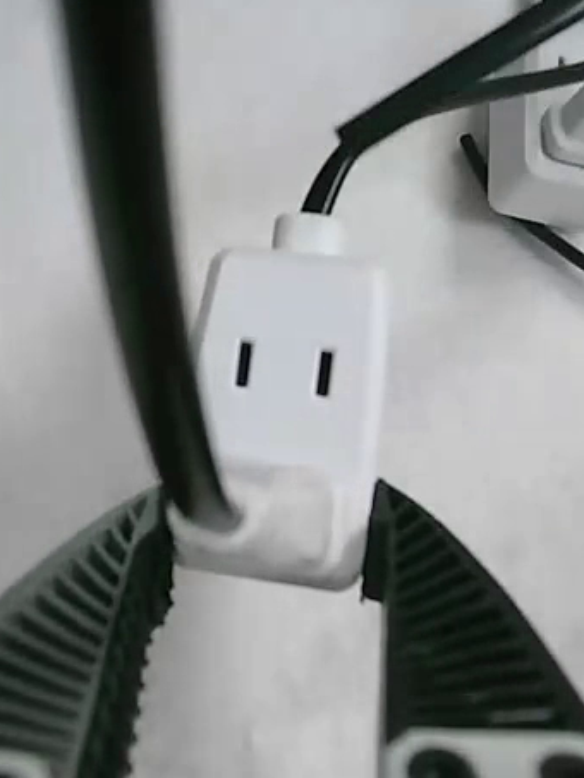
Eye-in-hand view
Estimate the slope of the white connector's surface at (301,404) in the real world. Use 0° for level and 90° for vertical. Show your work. Normal (right, down, forward): [-0.04, -0.24, -0.97]
Up: [-0.07, -0.17, -0.98]
Result: 5°
